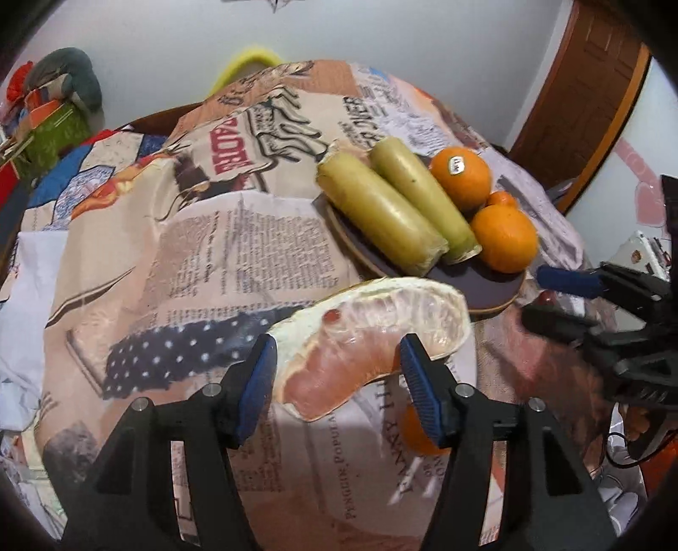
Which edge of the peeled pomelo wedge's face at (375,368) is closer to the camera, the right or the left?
left
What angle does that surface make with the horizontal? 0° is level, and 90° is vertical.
18°
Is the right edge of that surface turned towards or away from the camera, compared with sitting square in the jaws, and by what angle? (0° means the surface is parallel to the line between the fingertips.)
5° away
